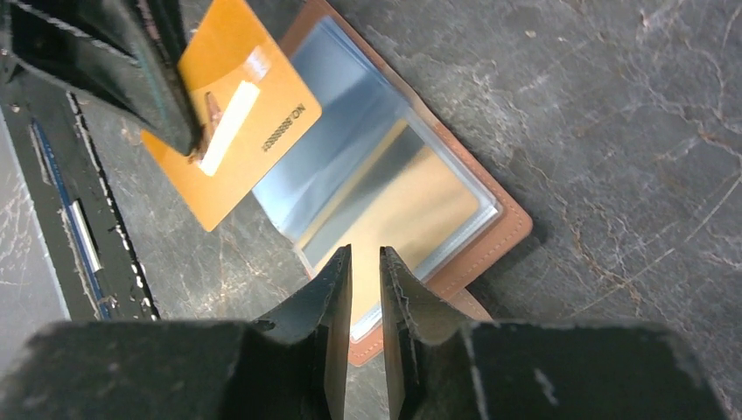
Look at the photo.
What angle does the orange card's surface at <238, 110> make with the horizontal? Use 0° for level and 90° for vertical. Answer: 14°
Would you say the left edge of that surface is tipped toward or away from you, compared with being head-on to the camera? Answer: Away
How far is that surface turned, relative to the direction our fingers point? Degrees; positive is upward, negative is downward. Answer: 33
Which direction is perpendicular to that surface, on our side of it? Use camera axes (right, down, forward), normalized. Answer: (-0.44, 0.27, -0.85)
